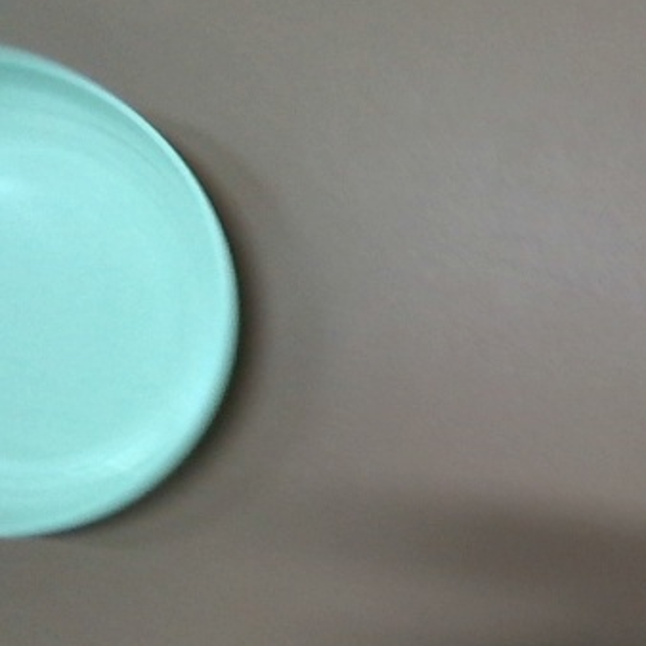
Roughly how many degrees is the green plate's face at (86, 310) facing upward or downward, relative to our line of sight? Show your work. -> Normal (right, down, forward): [-0.32, -0.07, -0.95]
Result: Up by 5°.
